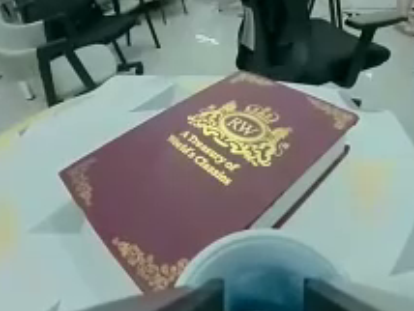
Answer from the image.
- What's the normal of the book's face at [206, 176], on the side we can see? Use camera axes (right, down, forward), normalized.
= (-0.13, -0.73, -0.67)
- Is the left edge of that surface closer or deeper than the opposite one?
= deeper
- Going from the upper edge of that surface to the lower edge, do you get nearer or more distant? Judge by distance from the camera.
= nearer
